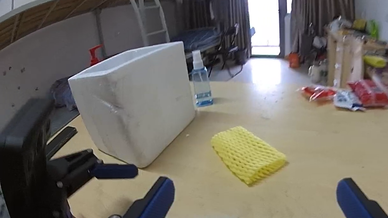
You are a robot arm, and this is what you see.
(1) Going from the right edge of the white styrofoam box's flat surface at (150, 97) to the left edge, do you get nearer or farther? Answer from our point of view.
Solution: nearer
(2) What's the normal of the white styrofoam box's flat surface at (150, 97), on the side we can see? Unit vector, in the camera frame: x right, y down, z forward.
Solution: [0.82, 0.10, -0.57]
